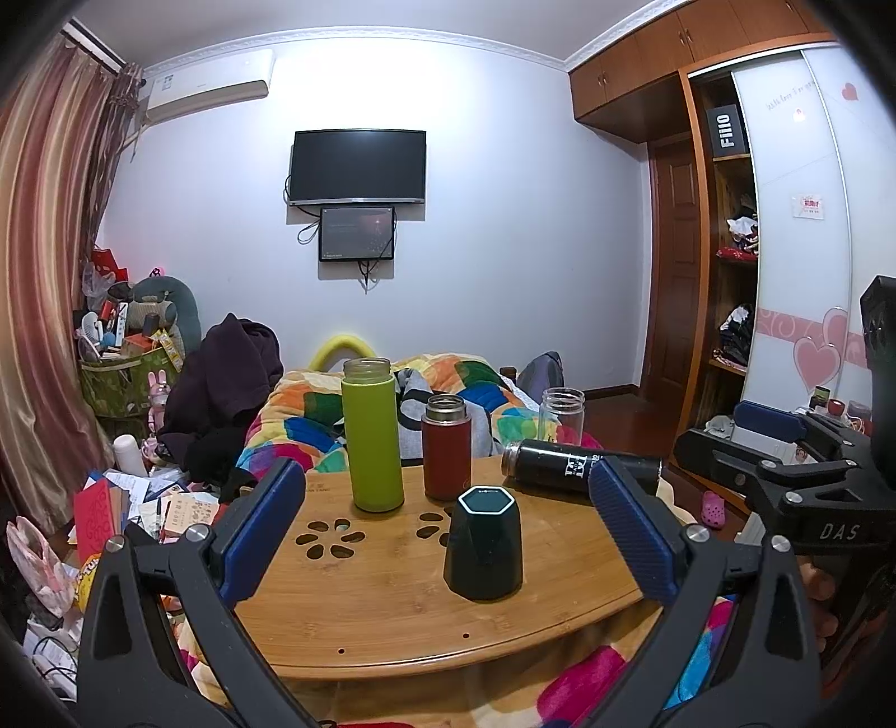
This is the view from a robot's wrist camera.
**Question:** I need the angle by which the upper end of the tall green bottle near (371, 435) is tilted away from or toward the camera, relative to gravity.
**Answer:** 1 degree away from the camera

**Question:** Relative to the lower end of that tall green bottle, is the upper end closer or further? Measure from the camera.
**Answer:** closer

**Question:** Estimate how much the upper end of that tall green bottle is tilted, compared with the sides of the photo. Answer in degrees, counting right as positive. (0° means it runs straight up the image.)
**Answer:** -4

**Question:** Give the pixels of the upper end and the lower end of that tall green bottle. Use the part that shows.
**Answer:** (367, 357) and (378, 512)

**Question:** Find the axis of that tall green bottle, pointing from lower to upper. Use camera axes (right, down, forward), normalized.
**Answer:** x=0.00, y=-0.99, z=-0.17

